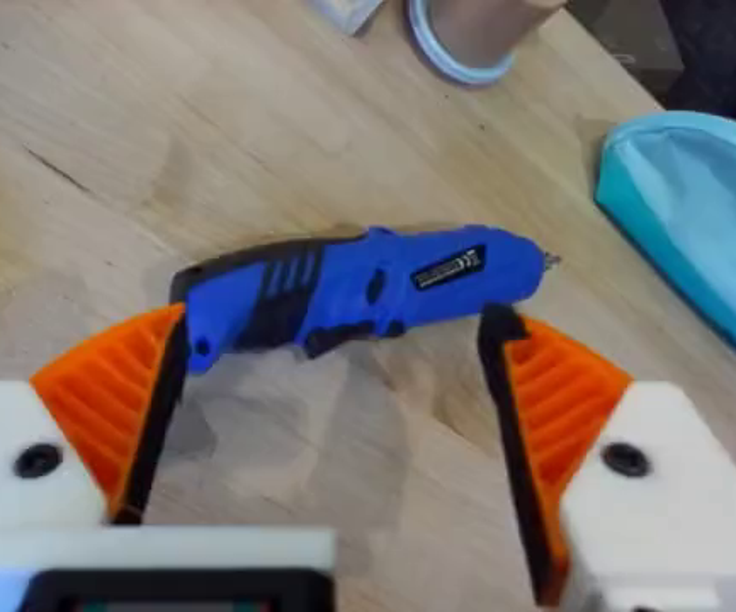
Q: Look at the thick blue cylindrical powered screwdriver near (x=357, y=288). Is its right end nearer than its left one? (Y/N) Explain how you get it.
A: Ends: right (x=546, y=257); left (x=175, y=318)
Axis, left to right (right, down, forward): (0.87, -0.16, 0.47)
Result: N
